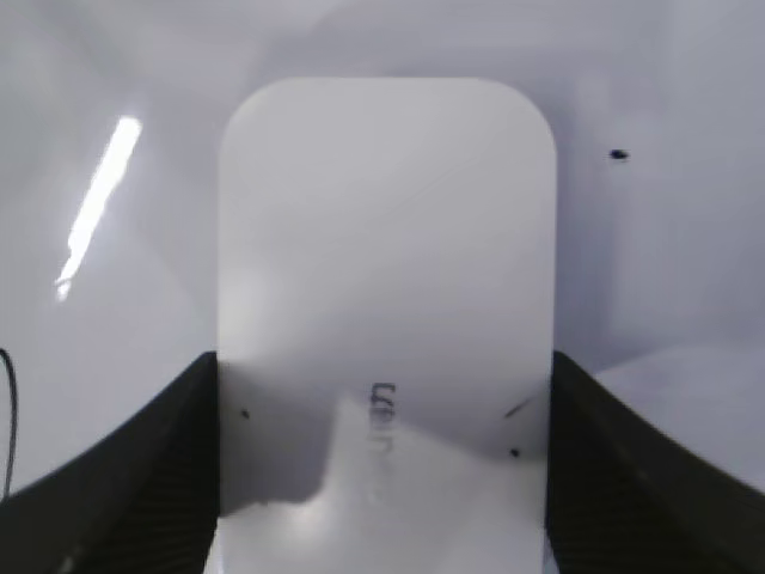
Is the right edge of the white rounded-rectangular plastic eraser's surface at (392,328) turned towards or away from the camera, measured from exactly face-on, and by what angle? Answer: 1° towards
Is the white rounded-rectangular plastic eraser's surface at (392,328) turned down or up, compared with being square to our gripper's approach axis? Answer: up
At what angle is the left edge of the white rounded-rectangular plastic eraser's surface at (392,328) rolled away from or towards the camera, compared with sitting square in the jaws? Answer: 3° away
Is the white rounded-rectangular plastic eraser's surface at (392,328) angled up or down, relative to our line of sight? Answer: down
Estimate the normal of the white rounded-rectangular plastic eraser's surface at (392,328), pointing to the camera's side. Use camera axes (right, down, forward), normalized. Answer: [-0.03, 0.10, -0.99]
